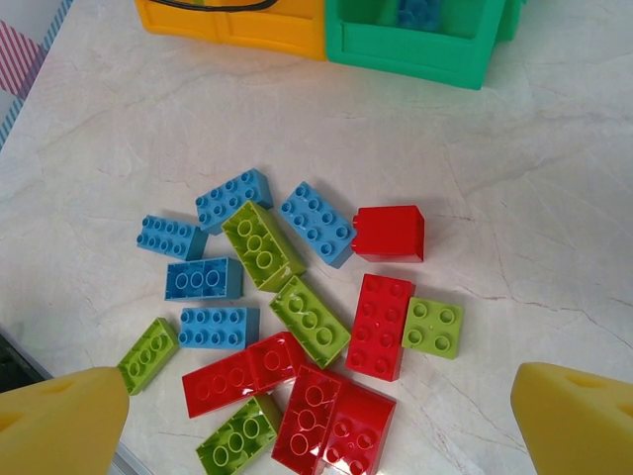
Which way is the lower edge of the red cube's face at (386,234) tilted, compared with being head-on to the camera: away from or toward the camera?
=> toward
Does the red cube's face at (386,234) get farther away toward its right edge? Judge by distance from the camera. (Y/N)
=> N
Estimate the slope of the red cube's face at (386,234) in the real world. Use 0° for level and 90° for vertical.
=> 1°
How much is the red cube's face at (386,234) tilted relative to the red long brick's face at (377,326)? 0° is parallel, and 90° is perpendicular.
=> 1°
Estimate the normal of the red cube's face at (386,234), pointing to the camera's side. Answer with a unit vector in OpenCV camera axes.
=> (-0.42, -0.23, -0.88)
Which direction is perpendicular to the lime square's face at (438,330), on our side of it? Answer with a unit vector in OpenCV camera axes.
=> (-0.41, -0.24, -0.88)
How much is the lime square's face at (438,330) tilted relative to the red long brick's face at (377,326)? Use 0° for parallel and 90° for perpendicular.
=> 1°
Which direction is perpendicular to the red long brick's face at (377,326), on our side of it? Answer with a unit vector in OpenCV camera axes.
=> (-0.40, -0.24, -0.89)
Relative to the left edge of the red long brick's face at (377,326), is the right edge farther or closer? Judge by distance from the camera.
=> closer
